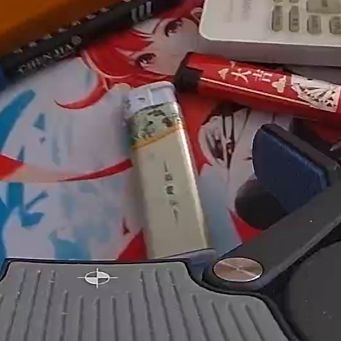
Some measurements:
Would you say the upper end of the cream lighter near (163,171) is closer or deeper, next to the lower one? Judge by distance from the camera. Deeper
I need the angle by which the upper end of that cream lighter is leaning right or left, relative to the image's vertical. 11 degrees left
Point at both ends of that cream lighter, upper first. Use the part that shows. (146,85) and (179,257)
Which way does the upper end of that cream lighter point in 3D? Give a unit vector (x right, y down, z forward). x=-0.17, y=-0.83, z=0.53
